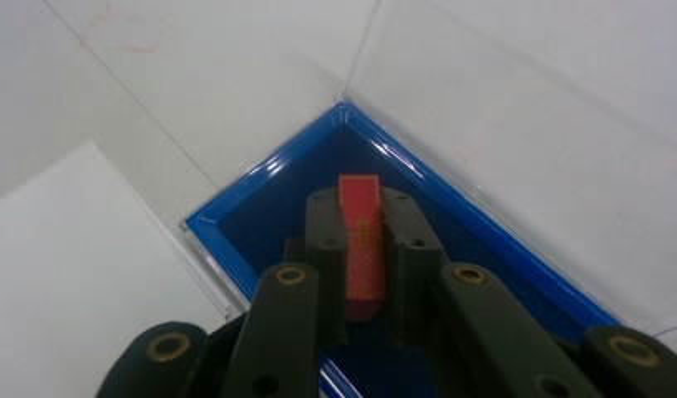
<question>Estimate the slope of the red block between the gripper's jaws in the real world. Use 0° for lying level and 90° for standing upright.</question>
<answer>5°.</answer>
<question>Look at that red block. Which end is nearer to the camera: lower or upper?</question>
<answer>Lower.</answer>
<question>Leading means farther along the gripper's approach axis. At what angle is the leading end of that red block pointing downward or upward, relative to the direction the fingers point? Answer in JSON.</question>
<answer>{"direction": "up", "degrees": 42}</answer>
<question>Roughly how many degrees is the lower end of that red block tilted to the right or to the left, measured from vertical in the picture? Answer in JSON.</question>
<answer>{"direction": "right", "degrees": 5}</answer>
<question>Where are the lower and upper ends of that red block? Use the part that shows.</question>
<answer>(369, 320) and (356, 174)</answer>
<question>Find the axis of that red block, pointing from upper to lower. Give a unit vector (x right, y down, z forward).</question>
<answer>[0.04, 0.87, -0.50]</answer>
